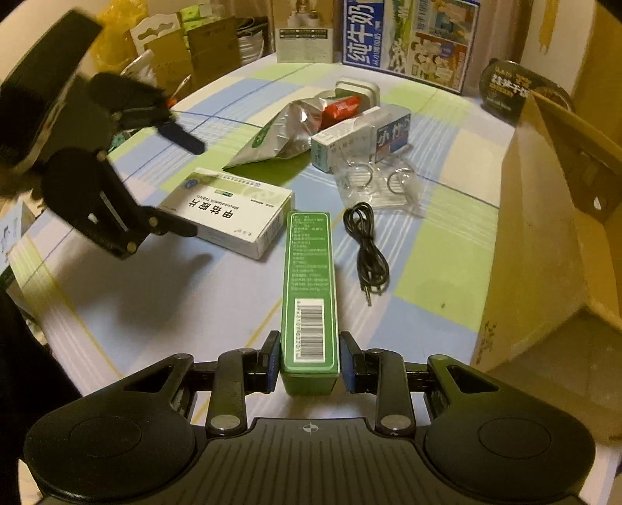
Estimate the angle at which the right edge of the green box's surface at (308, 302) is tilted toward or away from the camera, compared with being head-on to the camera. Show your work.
Normal (right, down, forward): x=-0.03, y=-0.64, z=-0.77
Result: toward by 2 degrees

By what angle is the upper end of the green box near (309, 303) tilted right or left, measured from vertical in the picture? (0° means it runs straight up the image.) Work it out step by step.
Ends: upper (308, 211); lower (310, 395)
Result: left by 1 degree

